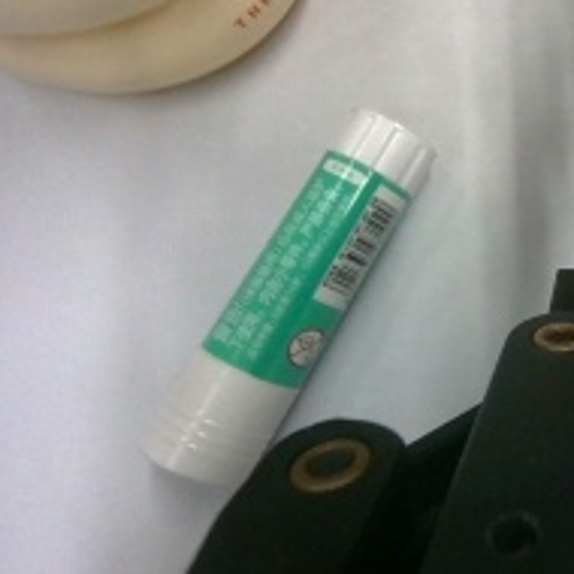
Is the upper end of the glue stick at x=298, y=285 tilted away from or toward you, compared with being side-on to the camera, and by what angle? 3 deg toward.
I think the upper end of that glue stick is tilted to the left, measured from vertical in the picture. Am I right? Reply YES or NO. NO
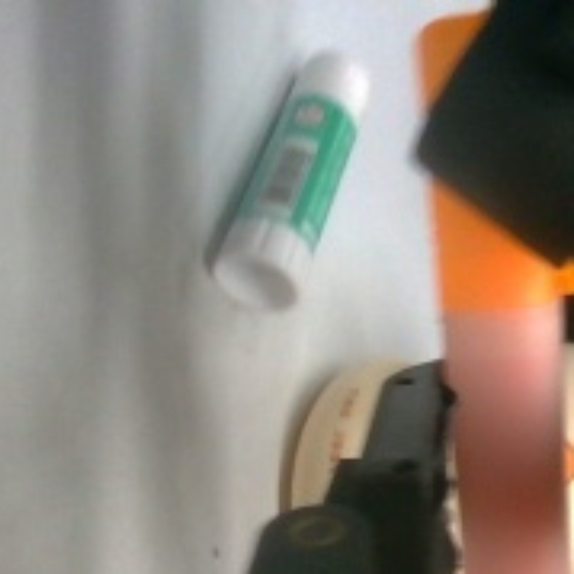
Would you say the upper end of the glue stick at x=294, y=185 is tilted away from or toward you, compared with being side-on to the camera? Away.
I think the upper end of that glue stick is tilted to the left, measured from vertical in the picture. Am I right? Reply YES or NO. NO
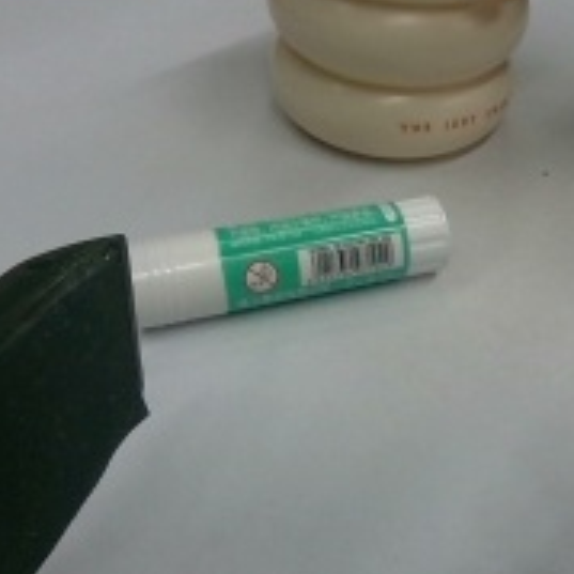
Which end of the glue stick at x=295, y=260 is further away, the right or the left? Right.
